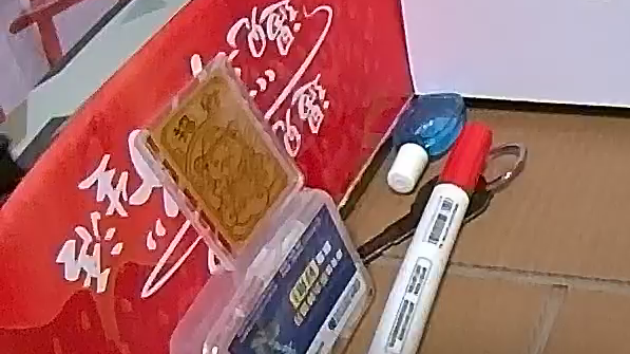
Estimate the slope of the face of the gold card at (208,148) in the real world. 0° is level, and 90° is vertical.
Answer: 87 degrees.
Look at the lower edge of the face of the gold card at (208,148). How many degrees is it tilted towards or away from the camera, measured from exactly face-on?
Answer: 2 degrees away from the camera.
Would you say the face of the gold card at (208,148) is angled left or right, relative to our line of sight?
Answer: Right.
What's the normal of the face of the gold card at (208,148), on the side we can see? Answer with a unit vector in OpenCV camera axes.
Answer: x=0.77, y=0.05, z=-0.64
